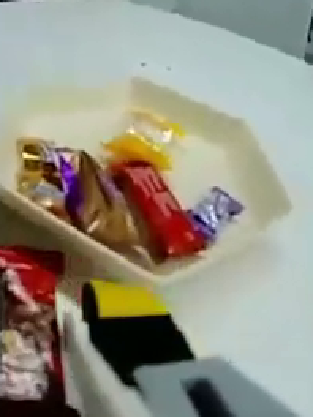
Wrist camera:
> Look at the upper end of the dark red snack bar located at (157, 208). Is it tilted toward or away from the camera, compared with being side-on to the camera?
away
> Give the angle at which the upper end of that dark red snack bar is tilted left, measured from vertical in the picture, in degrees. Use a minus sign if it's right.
33
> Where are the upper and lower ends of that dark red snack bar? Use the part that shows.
(124, 157) and (189, 259)
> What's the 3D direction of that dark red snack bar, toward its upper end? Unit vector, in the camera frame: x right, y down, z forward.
(-0.46, -0.69, 0.56)
